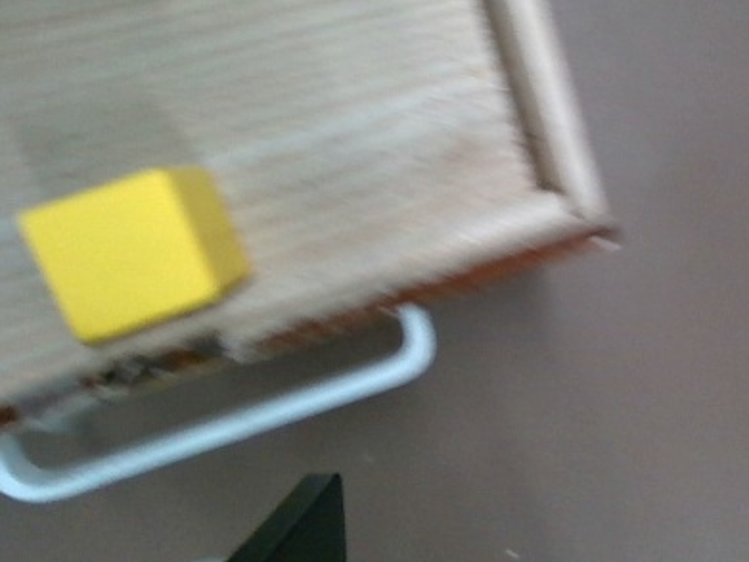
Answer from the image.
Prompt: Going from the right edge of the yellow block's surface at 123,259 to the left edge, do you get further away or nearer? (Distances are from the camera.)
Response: further away

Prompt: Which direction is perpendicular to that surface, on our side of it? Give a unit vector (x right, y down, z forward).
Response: [-0.13, 0.11, -0.99]

